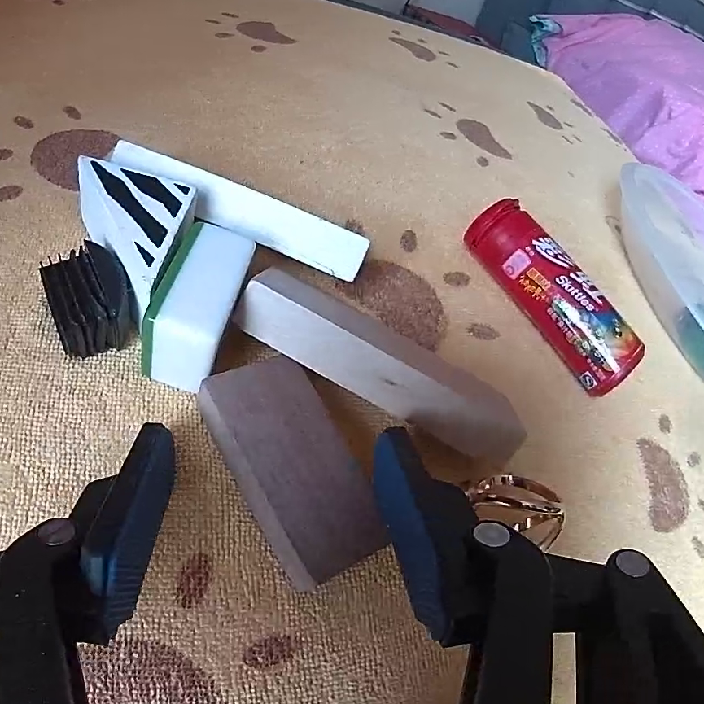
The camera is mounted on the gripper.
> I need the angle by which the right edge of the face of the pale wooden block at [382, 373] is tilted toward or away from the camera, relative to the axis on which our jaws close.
Toward by 12°
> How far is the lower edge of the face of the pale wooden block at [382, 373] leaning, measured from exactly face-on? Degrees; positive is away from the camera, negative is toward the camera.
18
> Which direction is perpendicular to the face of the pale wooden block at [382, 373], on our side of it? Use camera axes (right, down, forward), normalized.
x=-0.05, y=0.26, z=-0.96
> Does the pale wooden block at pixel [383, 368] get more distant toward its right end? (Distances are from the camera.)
Yep
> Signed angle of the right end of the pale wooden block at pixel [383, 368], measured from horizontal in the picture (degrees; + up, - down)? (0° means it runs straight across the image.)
-31
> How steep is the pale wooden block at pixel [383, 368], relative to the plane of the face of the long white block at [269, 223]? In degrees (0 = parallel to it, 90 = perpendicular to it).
5°
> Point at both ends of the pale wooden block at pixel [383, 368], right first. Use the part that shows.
[519, 449] and [246, 286]
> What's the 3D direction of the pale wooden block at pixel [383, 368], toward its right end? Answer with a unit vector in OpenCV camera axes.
x=0.86, y=0.51, z=0.08
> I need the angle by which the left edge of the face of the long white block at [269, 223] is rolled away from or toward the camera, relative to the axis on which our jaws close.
Away by 7°
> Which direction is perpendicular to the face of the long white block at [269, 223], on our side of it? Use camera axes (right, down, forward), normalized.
x=0.05, y=0.25, z=-0.97
